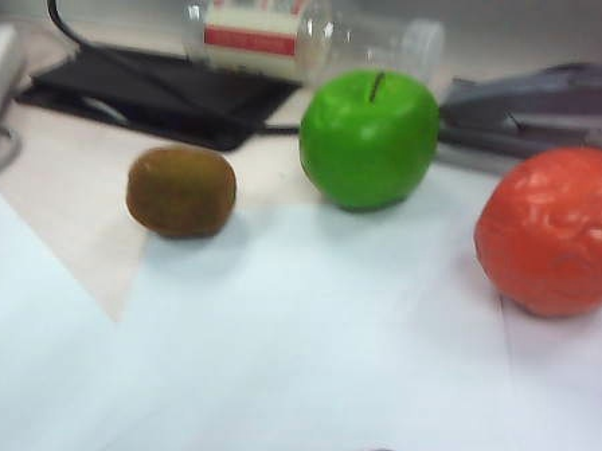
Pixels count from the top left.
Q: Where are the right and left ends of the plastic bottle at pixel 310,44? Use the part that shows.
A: 443,45 and 184,43
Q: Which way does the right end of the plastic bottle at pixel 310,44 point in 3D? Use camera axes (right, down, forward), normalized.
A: (0.96, 0.13, -0.27)
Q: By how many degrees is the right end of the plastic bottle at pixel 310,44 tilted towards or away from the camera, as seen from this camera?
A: towards by 17 deg
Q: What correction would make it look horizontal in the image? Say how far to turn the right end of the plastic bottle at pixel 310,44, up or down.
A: 0 deg
